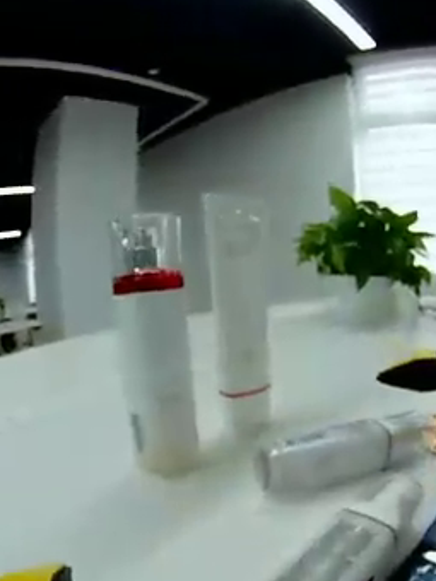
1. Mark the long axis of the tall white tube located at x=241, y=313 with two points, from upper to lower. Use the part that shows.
x=233, y=191 and x=250, y=435
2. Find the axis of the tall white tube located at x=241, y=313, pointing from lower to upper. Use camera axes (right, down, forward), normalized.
x=-0.08, y=-1.00, z=-0.01
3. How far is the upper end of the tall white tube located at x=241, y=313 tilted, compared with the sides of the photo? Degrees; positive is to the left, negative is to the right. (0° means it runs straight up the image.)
4
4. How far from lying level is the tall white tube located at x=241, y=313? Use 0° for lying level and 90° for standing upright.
88 degrees
